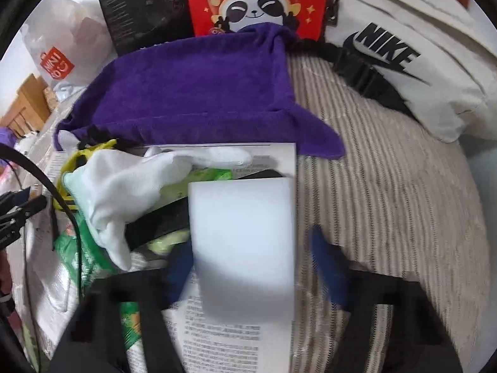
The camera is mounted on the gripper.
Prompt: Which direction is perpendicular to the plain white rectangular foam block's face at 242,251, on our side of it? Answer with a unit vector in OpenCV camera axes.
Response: (-0.06, -0.10, -0.99)

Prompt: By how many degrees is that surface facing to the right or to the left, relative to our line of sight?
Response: 5 degrees left.

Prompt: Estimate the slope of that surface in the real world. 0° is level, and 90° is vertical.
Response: 21 degrees.

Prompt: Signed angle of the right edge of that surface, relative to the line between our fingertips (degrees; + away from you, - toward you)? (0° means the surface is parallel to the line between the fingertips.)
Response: -1

